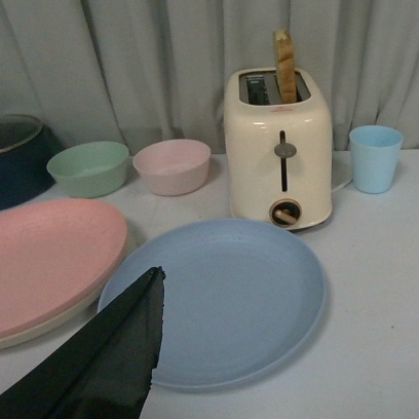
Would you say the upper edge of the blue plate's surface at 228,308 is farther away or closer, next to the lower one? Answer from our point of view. Farther away
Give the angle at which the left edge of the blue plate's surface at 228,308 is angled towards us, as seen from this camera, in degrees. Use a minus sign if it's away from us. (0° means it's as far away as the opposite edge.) -8
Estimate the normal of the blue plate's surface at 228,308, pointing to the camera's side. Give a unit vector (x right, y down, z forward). [-0.12, -0.82, -0.57]
